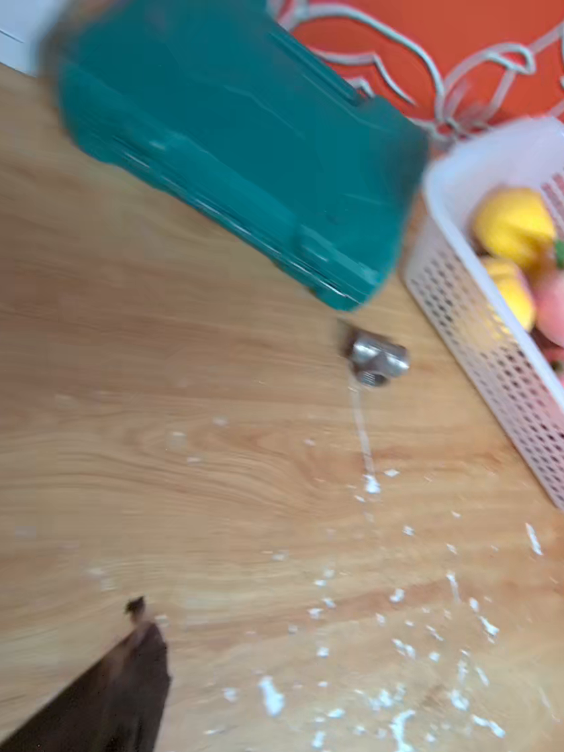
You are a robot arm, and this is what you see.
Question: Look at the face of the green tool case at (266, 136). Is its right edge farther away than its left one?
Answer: yes

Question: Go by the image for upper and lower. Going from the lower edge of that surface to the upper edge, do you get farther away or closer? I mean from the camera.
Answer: farther away

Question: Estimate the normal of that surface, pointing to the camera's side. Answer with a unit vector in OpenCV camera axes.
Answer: x=0.32, y=-0.33, z=-0.89

